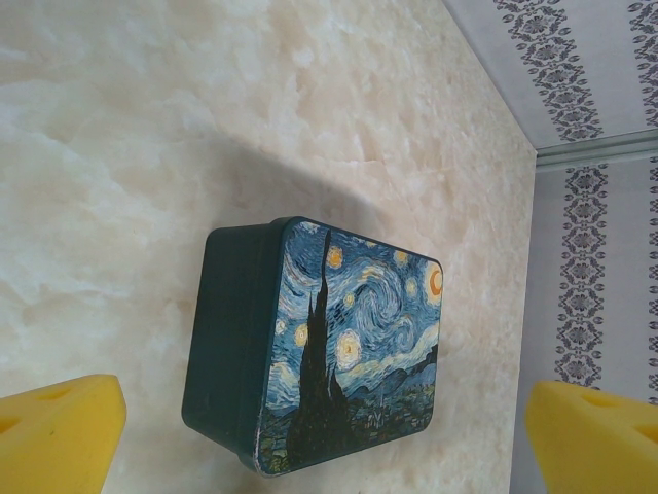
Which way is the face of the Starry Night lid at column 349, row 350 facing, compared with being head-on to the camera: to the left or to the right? To the right.
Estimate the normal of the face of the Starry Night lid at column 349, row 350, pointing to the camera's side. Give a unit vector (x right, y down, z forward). x=0.74, y=-0.01, z=-0.67
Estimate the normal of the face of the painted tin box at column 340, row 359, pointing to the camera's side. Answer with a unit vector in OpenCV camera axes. x=0.74, y=-0.02, z=-0.67
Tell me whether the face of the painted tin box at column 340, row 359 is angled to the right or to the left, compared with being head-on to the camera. To the right.
